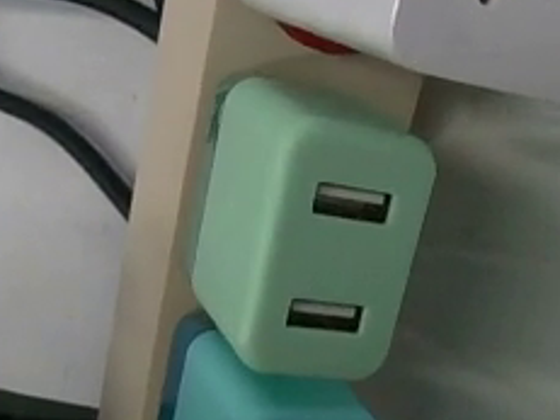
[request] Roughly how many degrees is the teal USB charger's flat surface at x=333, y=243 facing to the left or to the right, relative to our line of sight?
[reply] 19° to the right
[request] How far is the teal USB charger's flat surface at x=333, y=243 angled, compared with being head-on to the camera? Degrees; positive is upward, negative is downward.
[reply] -19
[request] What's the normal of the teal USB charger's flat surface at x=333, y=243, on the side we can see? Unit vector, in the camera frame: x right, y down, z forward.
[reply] (0.26, 0.27, -0.93)
